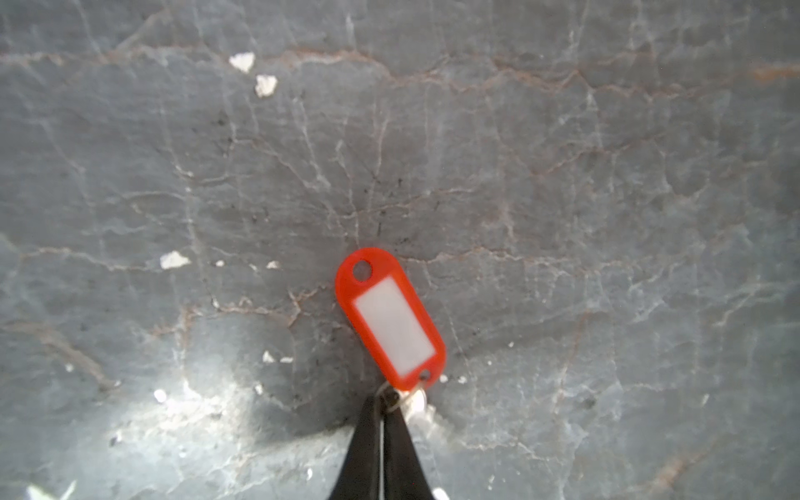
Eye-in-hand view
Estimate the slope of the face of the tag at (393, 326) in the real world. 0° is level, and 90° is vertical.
3 degrees
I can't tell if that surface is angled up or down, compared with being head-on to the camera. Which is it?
down
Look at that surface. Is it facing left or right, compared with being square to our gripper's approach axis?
right
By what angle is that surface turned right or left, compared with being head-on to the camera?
right by 13 degrees
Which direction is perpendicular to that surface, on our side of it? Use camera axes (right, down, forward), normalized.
(0.24, 0.12, -0.96)
